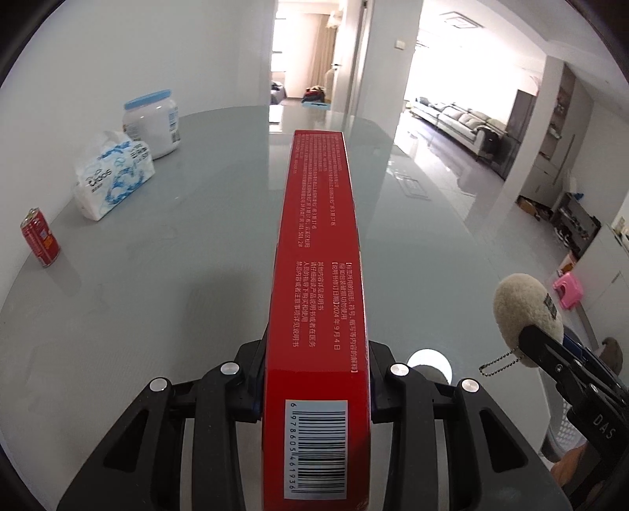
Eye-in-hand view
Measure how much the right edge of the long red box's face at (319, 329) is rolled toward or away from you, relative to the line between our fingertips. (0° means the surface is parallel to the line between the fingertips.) toward by 2 deg
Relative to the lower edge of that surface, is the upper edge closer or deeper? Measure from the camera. deeper
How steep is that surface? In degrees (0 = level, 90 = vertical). 12 deg
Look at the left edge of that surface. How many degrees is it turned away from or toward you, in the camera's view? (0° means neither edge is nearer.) 0 deg
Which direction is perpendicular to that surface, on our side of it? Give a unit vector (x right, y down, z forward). [-0.03, -0.57, -0.82]
